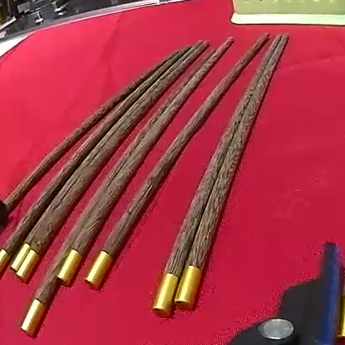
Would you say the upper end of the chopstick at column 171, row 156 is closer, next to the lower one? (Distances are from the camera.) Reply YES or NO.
NO
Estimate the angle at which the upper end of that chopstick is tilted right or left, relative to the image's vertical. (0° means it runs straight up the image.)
35° right.
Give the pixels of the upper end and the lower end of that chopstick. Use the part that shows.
column 266, row 35 and column 90, row 285
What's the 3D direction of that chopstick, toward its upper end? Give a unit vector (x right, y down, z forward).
(0.45, -0.66, 0.60)
